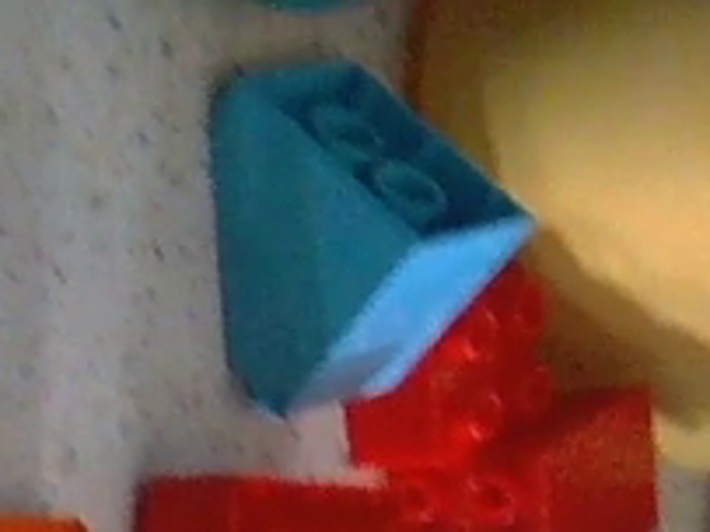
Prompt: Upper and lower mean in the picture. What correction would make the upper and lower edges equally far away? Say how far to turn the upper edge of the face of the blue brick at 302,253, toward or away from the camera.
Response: Turn it 7° away from the camera

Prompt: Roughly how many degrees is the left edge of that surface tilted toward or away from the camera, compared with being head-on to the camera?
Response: 36° away

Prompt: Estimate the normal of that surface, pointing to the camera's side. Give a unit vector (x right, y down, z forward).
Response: [-0.56, 0.10, -0.82]

